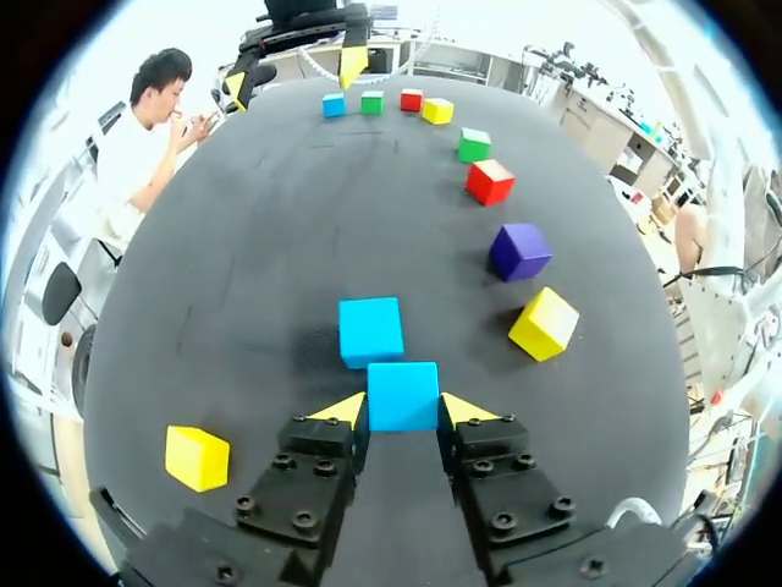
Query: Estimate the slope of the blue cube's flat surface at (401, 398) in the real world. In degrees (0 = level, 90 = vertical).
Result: 5°
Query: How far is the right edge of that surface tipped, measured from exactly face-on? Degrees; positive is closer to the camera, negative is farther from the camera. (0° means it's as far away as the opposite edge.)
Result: -4
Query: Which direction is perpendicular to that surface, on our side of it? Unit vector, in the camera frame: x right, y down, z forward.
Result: [0.04, -0.39, -0.92]
